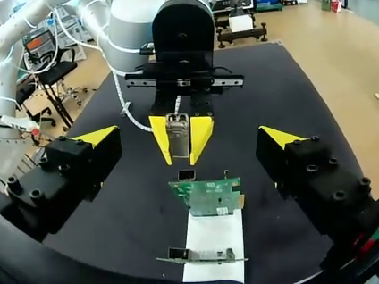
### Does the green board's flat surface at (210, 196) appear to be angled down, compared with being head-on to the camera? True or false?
True

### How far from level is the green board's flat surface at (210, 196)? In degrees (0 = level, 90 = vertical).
88°

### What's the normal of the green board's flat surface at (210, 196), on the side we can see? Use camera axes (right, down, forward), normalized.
[-0.06, 0.78, -0.63]

